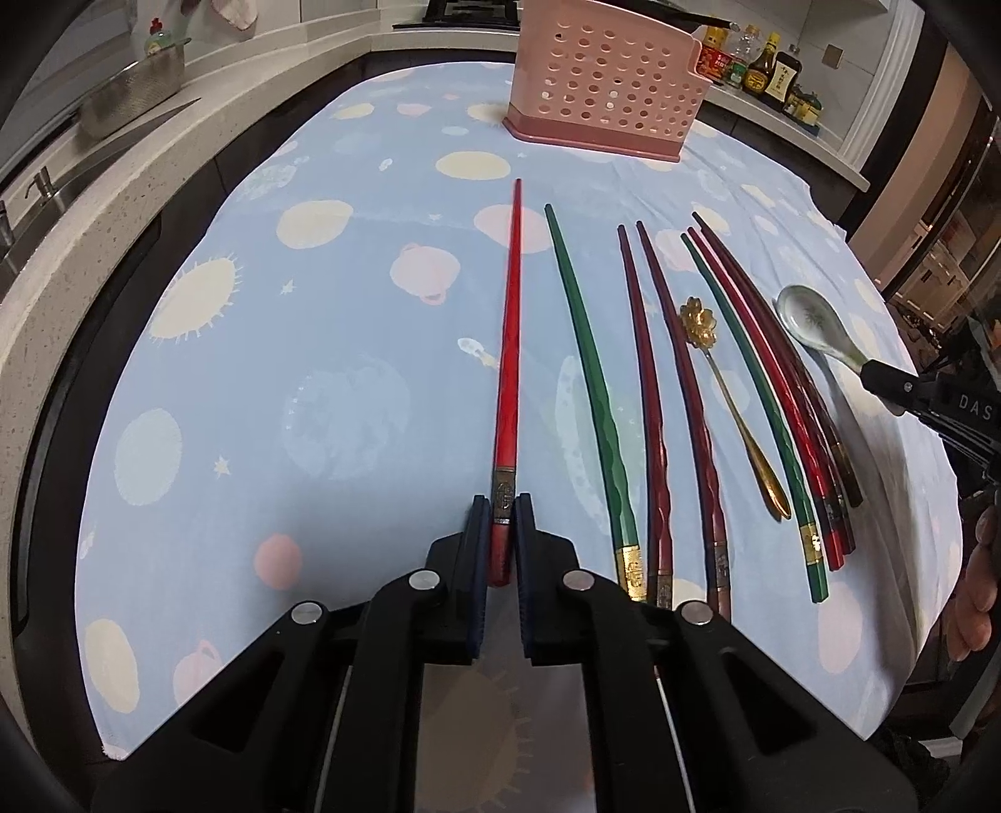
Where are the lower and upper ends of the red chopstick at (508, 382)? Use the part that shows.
(498, 586) and (518, 178)
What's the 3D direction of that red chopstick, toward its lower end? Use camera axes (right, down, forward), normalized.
(-0.05, 0.87, -0.49)
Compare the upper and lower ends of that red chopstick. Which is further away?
the upper end
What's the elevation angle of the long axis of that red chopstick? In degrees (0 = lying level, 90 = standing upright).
1 deg
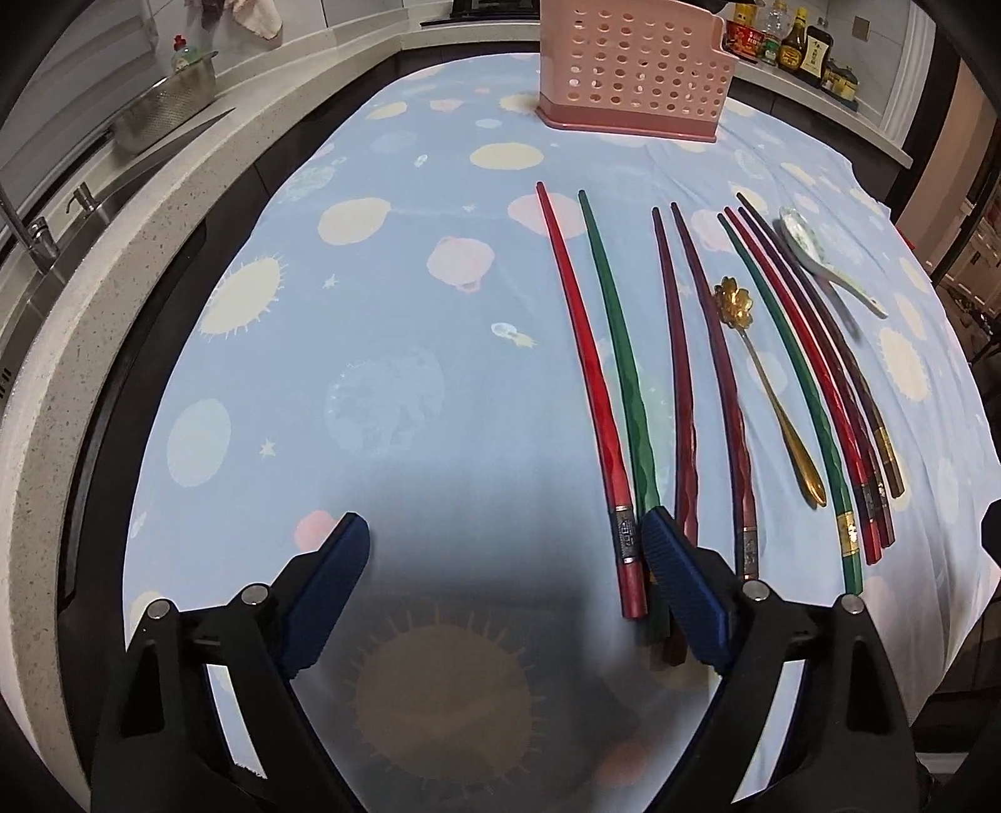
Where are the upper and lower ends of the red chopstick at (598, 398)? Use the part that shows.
(538, 182) and (635, 619)
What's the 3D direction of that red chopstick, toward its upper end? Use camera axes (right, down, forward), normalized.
(-0.08, -0.89, 0.45)
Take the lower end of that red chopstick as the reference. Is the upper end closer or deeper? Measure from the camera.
deeper
